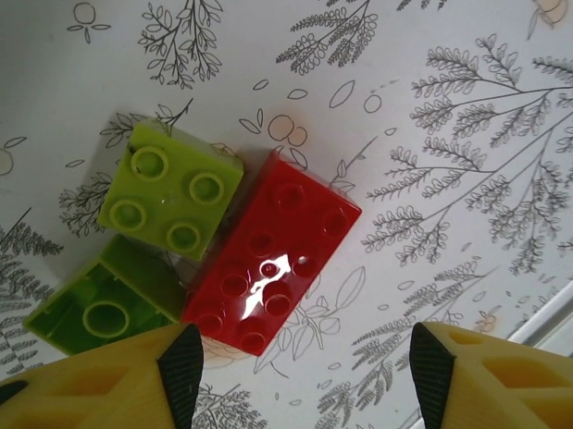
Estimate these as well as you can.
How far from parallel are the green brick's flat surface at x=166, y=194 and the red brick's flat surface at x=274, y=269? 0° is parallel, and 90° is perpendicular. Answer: 1°
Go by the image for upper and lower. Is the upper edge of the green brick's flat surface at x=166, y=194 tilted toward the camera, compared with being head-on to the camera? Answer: yes
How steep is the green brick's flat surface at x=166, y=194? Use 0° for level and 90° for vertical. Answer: 1°
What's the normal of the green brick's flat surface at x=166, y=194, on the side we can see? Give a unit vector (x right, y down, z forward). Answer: (0.14, 0.33, -0.93)
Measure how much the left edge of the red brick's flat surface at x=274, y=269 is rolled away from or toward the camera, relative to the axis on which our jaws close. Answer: toward by 10°
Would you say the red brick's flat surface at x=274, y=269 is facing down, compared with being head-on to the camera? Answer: yes
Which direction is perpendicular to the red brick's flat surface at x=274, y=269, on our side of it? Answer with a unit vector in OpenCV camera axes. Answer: (0.14, 0.33, -0.93)
